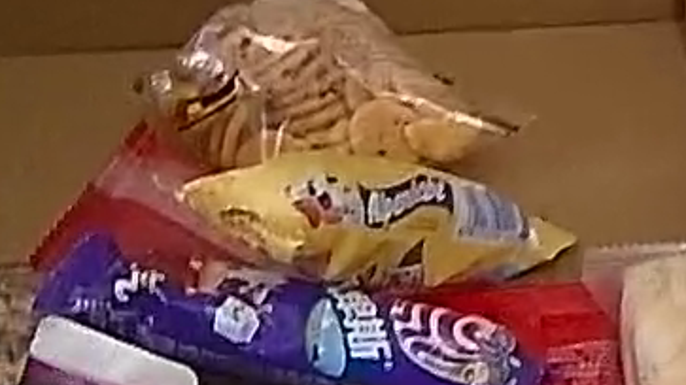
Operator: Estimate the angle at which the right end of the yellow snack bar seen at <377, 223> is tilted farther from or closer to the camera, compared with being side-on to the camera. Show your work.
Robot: Ends: right <572, 248>; left <183, 195>
Axis, left to right (right, down, forward): x=0.75, y=0.11, z=0.65
Result: 43 degrees farther from the camera
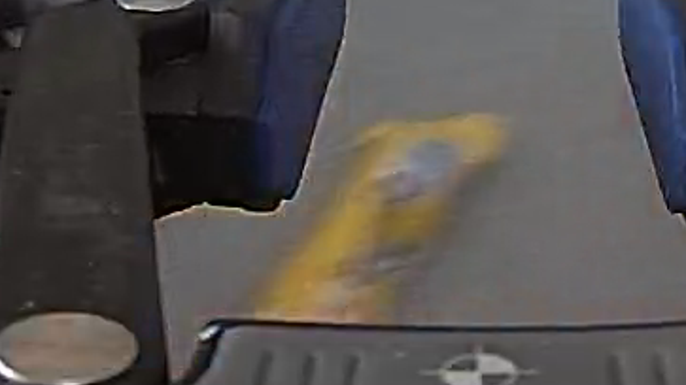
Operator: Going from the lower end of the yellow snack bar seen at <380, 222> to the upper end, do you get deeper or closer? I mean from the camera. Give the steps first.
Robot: Ends: upper <481, 103>; lower <276, 338>
Axis, lower to upper (right, down, forward): x=0.43, y=-0.46, z=0.78
Result: deeper
